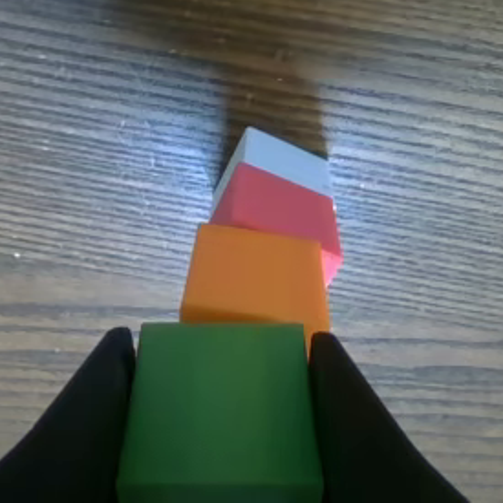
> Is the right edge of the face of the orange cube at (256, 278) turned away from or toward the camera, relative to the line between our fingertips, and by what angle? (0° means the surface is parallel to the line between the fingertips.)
6 degrees away from the camera.
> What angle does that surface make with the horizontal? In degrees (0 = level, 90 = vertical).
77 degrees.
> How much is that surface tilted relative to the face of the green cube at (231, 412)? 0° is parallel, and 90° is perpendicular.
9 degrees.
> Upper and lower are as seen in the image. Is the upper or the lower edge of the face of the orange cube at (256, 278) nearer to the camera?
The lower edge.
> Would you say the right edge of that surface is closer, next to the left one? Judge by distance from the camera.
No.
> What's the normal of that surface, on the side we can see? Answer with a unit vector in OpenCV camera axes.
(0.15, -0.68, -0.72)
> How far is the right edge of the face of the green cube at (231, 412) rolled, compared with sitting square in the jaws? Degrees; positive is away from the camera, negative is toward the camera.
-3
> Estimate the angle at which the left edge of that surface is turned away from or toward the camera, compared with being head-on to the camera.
2 degrees away from the camera.
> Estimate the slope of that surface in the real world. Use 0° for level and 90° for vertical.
76 degrees.
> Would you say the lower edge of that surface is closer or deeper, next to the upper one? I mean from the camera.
Closer.
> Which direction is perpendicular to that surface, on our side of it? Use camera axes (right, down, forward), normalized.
(-0.01, -0.68, -0.73)
